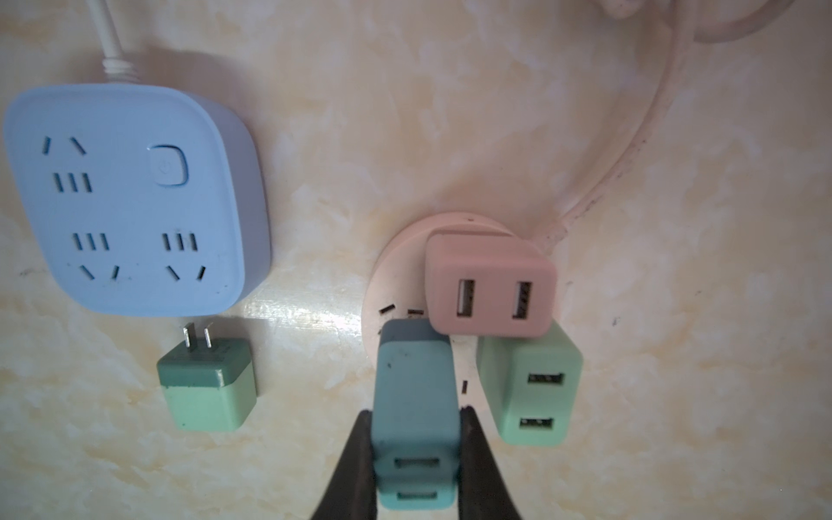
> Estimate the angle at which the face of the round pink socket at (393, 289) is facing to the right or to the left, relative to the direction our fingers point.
2° left
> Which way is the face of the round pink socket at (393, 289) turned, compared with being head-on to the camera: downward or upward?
down
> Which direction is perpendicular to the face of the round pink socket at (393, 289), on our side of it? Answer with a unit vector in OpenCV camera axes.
[-0.02, 0.28, -0.96]
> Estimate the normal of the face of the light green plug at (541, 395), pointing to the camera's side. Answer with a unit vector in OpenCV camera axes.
[-0.02, 0.28, -0.96]
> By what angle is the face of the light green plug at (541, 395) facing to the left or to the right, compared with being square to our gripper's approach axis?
2° left
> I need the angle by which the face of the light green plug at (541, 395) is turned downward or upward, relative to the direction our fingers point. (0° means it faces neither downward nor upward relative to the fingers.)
10° up
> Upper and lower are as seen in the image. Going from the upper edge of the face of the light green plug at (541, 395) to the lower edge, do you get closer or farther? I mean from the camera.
farther
